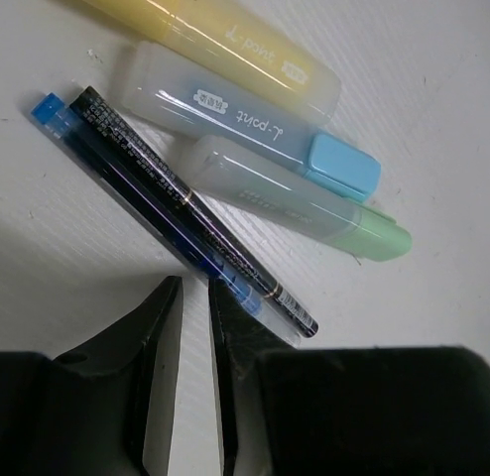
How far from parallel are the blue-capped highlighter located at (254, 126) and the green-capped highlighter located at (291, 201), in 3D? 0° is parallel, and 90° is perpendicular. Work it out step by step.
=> Ends: right (377, 185); left (127, 67)
Axis, left to right (right, down, forward): [0.82, 0.25, 0.52]
Other ends: right (407, 254); left (183, 153)
Other axis, left to right: [0.80, 0.29, 0.53]
Result: 2°
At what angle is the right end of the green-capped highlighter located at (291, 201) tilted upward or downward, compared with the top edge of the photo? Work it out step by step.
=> Ends: right (407, 254); left (183, 153)
Result: 24° down
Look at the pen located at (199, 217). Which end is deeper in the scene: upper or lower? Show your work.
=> Ends: upper (78, 96); lower (315, 333)
Axis, lower to upper (right, down, forward): [-0.59, -0.62, -0.51]
Result: lower
